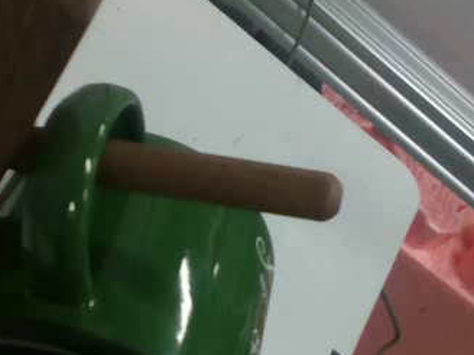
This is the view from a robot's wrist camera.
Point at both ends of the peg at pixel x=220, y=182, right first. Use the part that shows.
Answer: x=342, y=202 and x=101, y=162
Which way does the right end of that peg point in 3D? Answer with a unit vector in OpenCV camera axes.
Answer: (0.97, 0.17, -0.19)
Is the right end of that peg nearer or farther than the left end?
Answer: nearer
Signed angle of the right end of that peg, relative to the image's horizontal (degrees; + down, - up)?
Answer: 9
